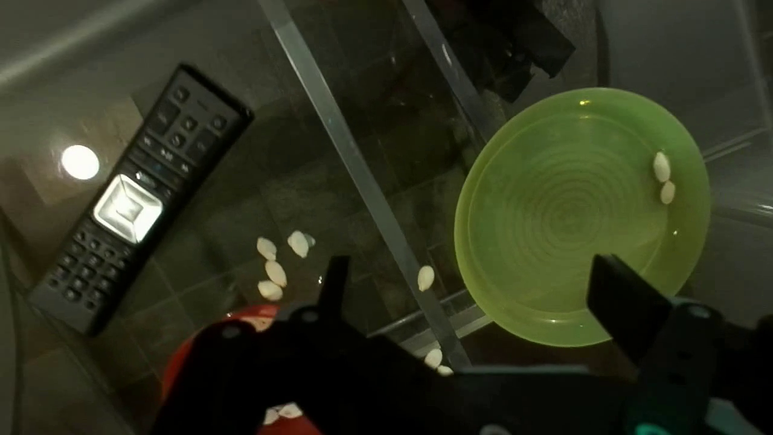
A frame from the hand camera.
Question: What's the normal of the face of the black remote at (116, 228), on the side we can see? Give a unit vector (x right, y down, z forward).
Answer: (0.05, 0.22, -0.97)

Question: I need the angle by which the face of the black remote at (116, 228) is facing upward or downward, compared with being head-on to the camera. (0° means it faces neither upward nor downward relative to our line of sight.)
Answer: Down by 16 degrees

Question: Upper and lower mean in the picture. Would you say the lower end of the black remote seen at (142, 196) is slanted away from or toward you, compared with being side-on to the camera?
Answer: Away

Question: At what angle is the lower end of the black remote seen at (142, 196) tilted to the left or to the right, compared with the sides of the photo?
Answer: Left by 32 degrees

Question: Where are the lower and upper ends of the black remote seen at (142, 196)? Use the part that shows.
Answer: (62, 325) and (212, 81)

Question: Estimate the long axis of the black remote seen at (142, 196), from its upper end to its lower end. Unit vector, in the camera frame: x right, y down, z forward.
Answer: (-0.58, 0.81, 0.14)

